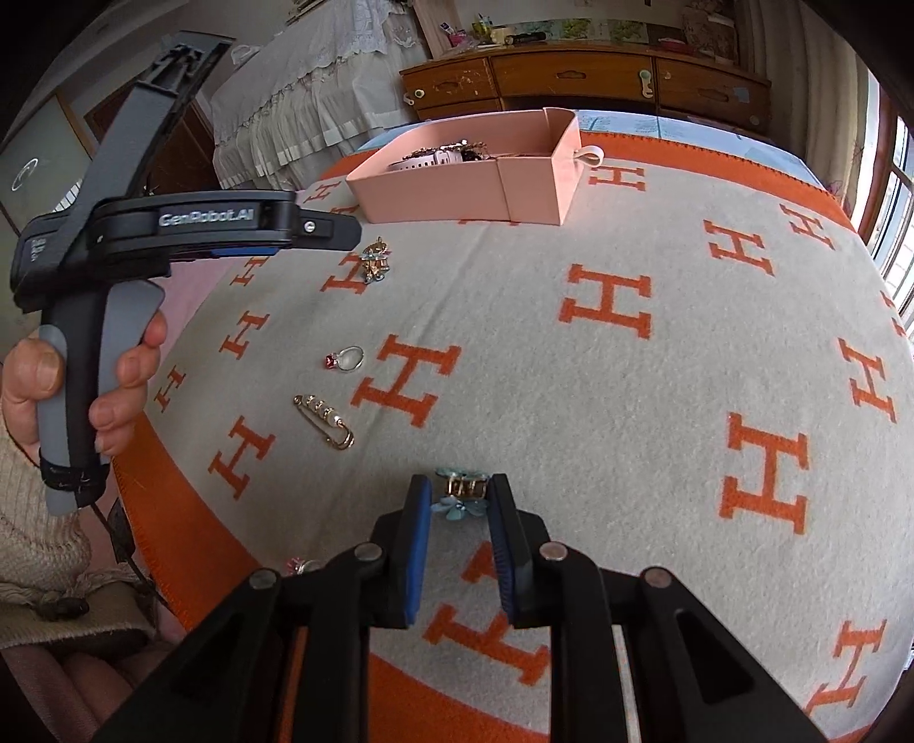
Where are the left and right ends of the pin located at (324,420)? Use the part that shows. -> (297,394) and (351,445)
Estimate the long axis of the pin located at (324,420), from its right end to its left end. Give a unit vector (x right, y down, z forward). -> x=-0.76, y=-0.41, z=0.51
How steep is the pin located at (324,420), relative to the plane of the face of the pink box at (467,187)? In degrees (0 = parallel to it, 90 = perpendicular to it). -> 14°
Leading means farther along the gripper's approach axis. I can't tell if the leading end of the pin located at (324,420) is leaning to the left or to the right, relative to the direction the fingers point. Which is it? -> Left
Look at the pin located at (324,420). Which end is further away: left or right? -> Left
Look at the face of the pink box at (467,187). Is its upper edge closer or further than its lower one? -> Closer
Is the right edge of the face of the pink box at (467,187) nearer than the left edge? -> Yes
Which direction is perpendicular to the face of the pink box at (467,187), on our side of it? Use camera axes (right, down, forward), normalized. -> x=-0.41, y=0.81, z=-0.42
